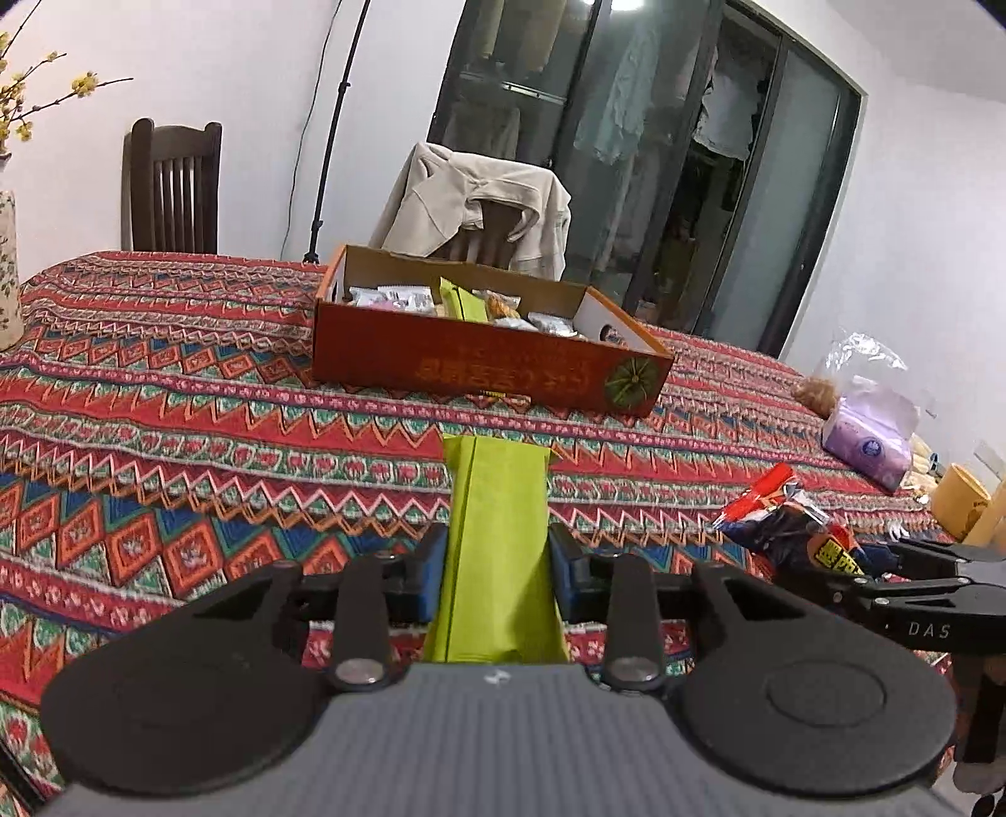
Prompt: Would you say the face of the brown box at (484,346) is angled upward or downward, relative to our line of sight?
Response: downward

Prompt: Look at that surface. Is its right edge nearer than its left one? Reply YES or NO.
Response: NO

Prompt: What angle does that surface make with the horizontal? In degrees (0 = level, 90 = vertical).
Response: 88 deg

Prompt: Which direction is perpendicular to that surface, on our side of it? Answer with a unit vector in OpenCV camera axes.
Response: [0.21, 0.55, -0.81]

